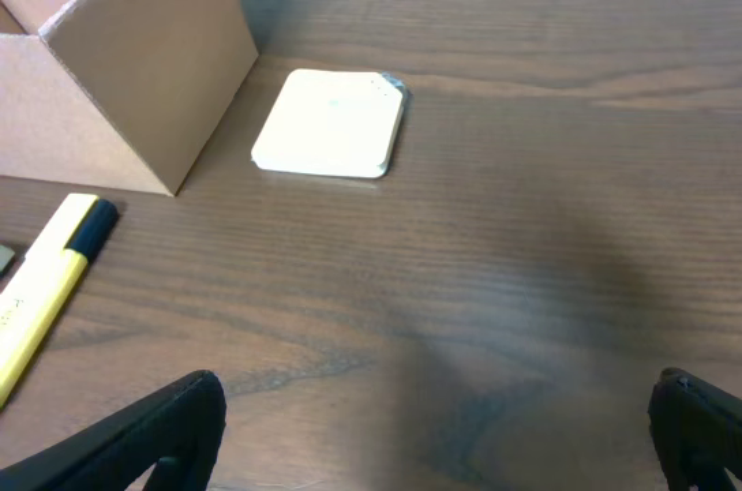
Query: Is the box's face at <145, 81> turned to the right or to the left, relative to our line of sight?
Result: to the right
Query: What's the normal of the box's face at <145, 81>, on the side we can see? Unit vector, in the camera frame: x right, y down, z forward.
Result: [0.96, 0.13, -0.24]
